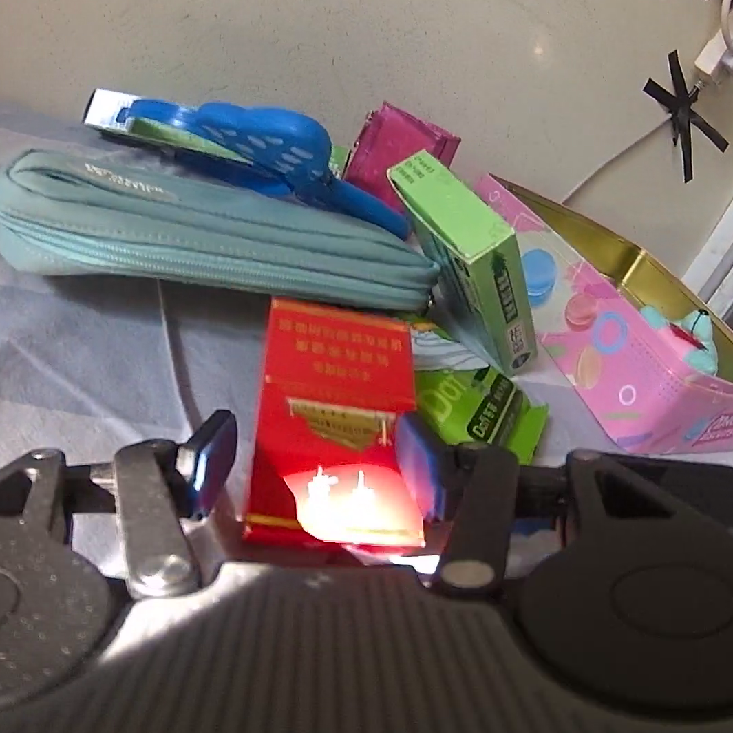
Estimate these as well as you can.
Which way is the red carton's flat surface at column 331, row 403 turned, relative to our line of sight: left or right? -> right
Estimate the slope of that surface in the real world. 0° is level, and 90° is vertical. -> 14°
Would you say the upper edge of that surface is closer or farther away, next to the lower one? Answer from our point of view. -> farther away
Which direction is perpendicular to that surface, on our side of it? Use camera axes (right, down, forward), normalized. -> (0.28, -0.62, -0.73)
